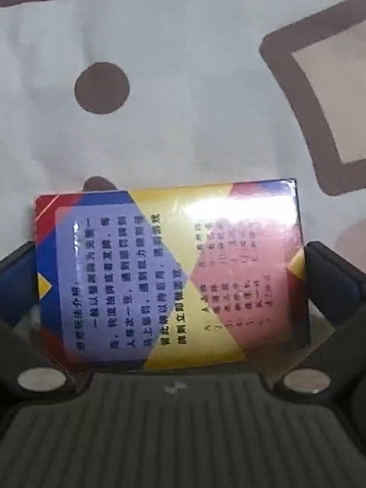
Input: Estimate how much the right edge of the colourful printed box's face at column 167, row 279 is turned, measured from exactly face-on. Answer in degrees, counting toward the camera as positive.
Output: -2
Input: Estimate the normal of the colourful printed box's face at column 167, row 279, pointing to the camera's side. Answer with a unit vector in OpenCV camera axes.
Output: x=0.07, y=-0.05, z=-1.00
